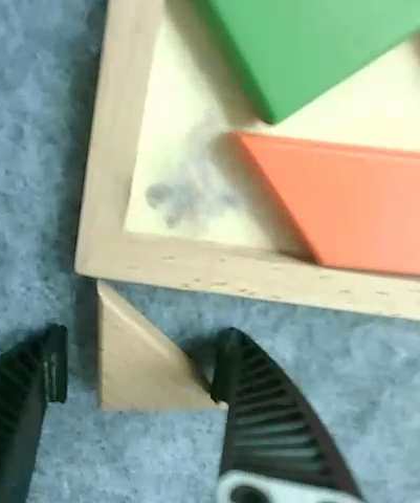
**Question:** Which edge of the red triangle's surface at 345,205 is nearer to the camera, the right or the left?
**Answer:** Left.

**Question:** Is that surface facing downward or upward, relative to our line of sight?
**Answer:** Down.

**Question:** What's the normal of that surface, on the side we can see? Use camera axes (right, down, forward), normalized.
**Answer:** (0.23, 0.36, -0.90)

